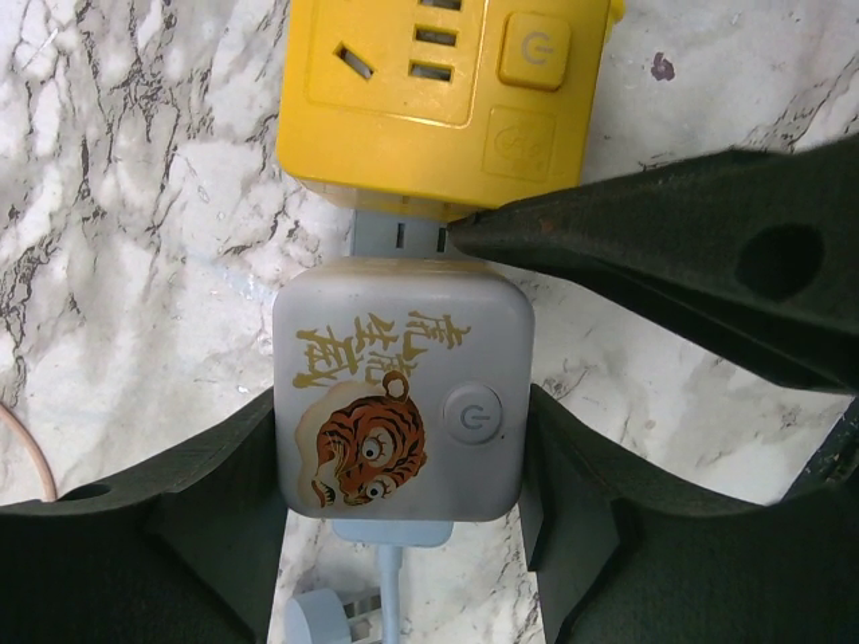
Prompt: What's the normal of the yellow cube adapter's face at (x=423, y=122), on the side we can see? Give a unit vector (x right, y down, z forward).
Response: x=0.01, y=0.17, z=-0.98

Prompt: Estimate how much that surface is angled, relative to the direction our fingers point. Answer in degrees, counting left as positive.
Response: -2

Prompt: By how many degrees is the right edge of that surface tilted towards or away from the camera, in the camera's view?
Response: 0 degrees

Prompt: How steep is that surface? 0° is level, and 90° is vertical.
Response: 2 degrees

